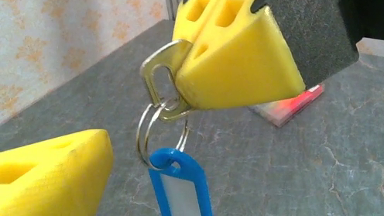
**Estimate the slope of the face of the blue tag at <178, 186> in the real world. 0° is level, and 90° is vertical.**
82°

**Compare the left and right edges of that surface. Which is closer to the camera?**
the right edge

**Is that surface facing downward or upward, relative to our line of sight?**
downward

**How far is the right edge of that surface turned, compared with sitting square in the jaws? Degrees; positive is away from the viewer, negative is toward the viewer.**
0

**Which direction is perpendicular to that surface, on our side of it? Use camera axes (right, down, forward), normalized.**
(-0.16, 0.54, -0.83)

